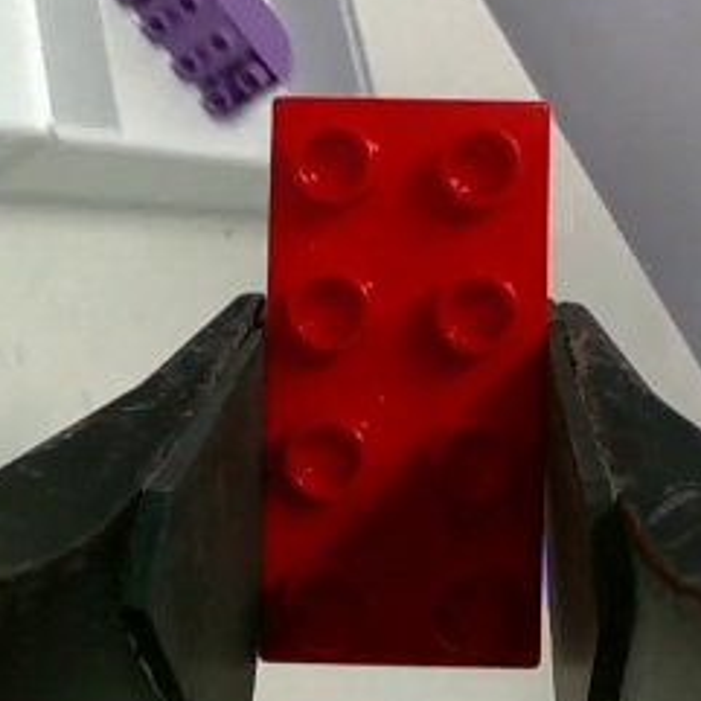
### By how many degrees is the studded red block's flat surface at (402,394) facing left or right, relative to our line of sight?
0 degrees

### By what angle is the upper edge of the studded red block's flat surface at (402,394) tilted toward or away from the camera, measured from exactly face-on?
3 degrees toward the camera

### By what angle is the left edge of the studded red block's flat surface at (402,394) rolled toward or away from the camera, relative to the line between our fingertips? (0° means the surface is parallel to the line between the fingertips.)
3 degrees toward the camera

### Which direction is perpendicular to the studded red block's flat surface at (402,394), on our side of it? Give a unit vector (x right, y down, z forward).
x=-0.05, y=0.01, z=-1.00

